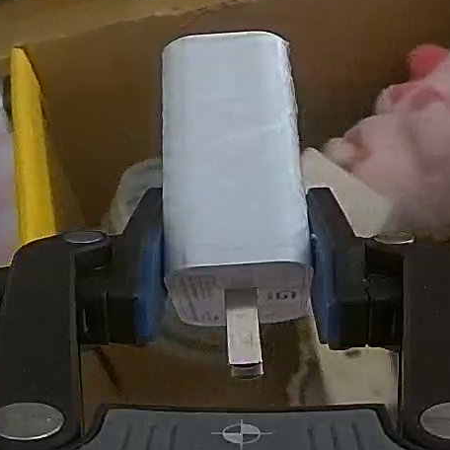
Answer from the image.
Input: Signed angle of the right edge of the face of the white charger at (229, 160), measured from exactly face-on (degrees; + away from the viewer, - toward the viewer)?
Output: -4
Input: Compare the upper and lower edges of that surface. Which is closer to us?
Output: the lower edge
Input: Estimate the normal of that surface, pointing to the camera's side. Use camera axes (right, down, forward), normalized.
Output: [-0.07, -0.40, -0.91]
